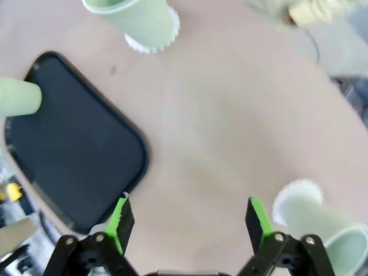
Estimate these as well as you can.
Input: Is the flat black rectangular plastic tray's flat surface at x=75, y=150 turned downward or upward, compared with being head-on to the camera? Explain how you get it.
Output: Normal (right, down, forward): [-0.13, 0.08, -0.99]
Result: down
